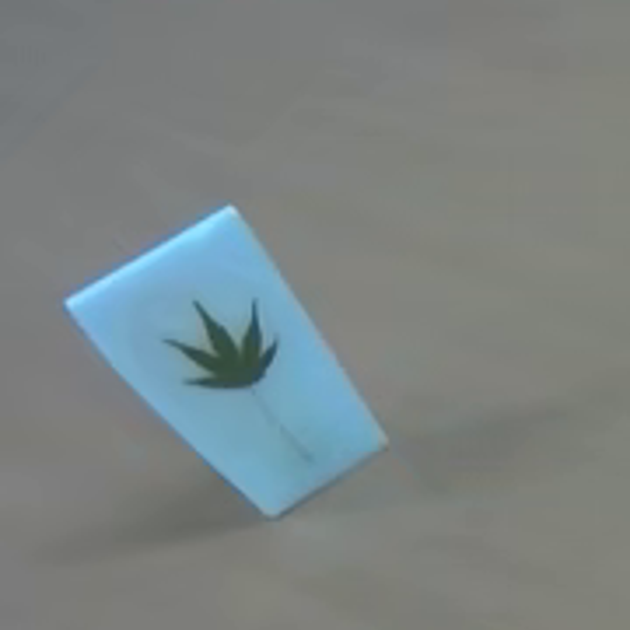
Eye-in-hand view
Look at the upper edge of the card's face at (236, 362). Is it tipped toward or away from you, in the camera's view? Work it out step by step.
Normal (right, down, forward): [0.43, 0.30, -0.85]
Result: toward me

